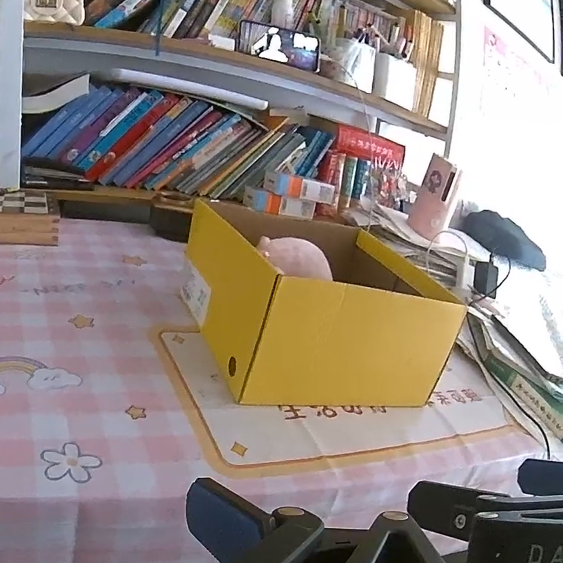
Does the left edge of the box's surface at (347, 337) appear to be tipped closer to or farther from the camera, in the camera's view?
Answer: closer
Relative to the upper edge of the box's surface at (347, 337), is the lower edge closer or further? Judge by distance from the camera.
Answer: further
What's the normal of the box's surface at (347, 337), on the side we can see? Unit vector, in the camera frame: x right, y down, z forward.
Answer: (0.42, 0.43, -0.80)
